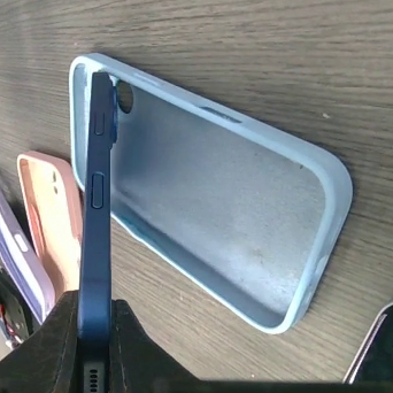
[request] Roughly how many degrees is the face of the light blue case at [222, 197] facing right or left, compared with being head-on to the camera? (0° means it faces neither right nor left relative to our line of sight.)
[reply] Left by 46°.
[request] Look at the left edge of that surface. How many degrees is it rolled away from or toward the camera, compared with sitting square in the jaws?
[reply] Away by 56°.
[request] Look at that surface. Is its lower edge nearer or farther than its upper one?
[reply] Farther.
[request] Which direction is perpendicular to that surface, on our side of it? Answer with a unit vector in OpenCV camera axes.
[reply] (-0.72, 0.27, -0.63)
